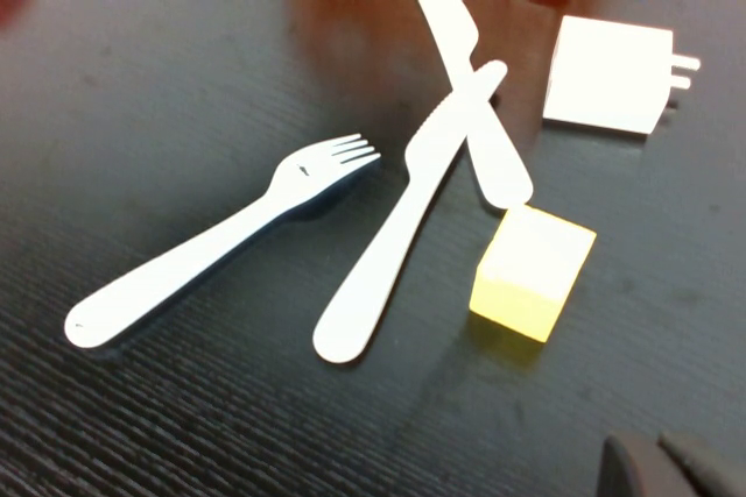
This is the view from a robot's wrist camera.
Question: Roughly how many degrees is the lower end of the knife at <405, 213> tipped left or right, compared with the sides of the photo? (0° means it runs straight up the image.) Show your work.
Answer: Ends: lower <333, 363>; upper <483, 53>
Result: 26 degrees left.

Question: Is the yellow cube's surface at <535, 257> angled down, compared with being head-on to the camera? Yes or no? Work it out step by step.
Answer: Normal (right, down, forward): x=-0.04, y=-0.47, z=-0.88
Result: No.

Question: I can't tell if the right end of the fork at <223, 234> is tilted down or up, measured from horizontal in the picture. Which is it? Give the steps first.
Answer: Ends: right <364, 131>; left <72, 343>
Result: Up.

